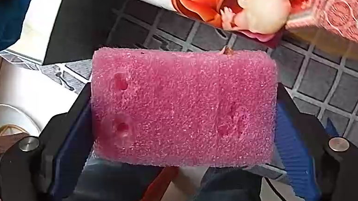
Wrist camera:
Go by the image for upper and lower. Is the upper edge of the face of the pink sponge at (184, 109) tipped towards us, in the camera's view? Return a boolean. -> true
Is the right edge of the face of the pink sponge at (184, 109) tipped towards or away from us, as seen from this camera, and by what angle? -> 0°
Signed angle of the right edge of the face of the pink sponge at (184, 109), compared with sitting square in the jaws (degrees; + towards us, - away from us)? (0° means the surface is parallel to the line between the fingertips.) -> 0
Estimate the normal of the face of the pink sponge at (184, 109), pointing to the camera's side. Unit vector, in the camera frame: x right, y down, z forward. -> x=-0.01, y=0.13, z=-0.99
